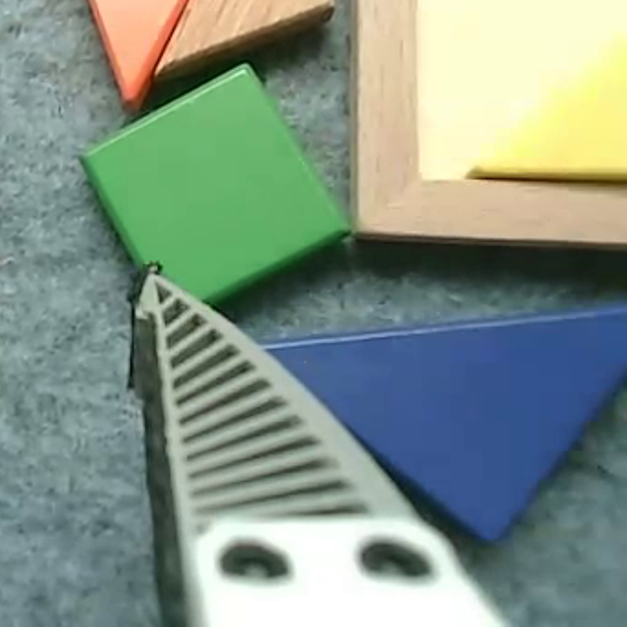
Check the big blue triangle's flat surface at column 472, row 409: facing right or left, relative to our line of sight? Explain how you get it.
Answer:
Normal (right, down, forward): [0.10, -0.08, -0.99]
Result: Right
